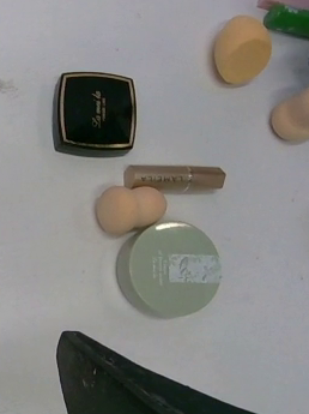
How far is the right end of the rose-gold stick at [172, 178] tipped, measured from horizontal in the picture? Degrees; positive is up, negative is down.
-4
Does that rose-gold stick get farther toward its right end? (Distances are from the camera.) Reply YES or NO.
YES
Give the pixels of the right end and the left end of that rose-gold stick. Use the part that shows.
[224, 181] and [124, 174]
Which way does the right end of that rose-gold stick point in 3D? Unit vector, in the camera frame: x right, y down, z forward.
[0.90, 0.09, 0.44]
